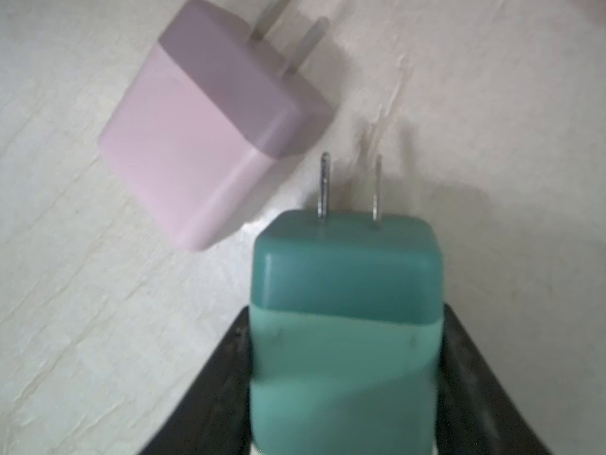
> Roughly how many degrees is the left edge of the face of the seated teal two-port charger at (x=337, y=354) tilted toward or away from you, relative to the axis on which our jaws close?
6° away.
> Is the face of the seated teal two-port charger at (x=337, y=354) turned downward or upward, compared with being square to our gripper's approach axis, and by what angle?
27° up.
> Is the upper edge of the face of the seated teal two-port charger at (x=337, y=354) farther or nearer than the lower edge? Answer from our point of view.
Nearer.
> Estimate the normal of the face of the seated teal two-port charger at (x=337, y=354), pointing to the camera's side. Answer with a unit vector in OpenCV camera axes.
(-0.20, 0.25, -0.95)
